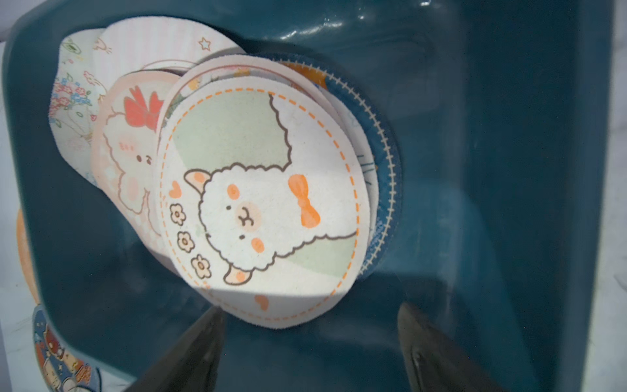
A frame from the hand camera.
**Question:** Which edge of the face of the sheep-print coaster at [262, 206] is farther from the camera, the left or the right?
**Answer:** left

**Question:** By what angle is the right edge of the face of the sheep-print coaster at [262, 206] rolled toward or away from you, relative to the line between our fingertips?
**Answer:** 16 degrees toward

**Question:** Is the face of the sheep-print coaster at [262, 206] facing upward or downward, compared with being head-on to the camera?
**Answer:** down

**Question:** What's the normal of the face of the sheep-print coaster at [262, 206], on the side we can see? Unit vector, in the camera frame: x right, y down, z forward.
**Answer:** x=-0.26, y=0.20, z=-0.94

